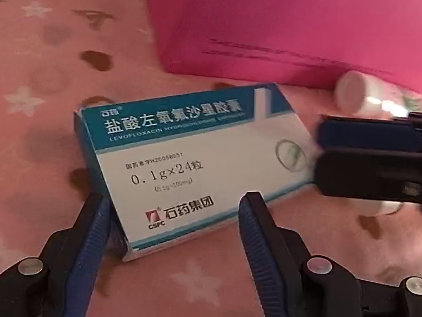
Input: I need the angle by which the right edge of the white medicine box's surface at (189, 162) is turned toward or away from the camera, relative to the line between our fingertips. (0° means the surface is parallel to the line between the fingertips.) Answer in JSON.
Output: {"direction": "away", "degrees": 18}
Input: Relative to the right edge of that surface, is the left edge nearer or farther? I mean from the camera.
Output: Nearer.
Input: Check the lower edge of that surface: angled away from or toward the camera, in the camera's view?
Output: Toward.
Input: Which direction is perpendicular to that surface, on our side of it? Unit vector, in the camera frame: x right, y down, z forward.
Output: [0.40, -0.45, -0.80]
